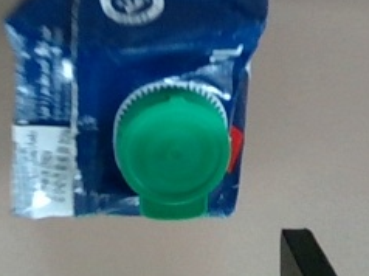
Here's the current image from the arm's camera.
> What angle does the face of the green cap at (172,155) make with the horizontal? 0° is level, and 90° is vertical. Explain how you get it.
Normal (right, down, forward): [-0.04, 0.41, -0.91]
Up: [-0.08, 0.62, -0.78]
Result: 14°
